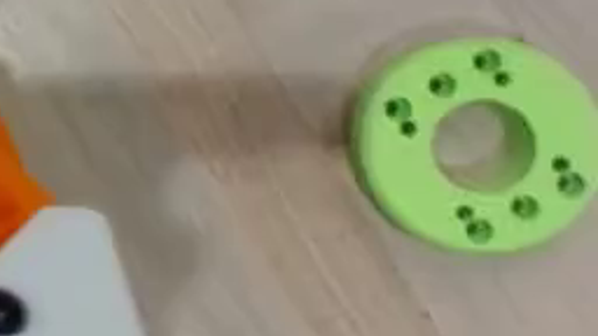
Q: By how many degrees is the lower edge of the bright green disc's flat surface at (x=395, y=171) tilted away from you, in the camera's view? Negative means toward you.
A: 5
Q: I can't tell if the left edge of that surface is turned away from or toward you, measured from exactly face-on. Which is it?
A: toward
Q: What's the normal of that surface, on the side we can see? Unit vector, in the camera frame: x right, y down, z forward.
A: (0.26, 0.09, -0.96)
